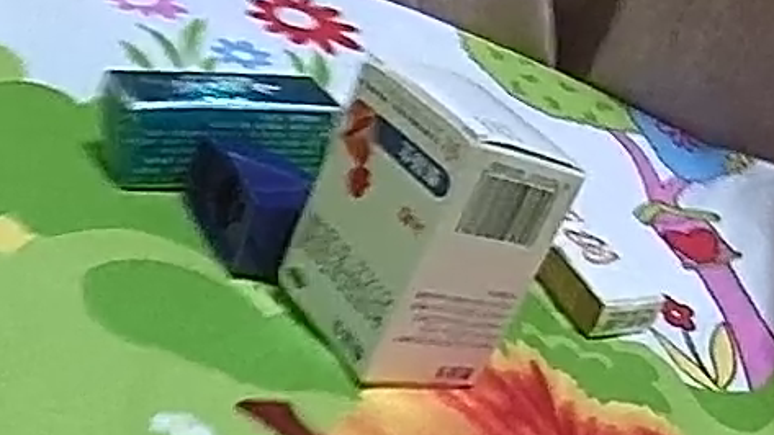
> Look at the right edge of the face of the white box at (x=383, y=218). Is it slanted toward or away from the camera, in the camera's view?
Toward the camera
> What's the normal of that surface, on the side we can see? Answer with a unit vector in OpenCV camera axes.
x=-0.71, y=-0.03, z=-0.70
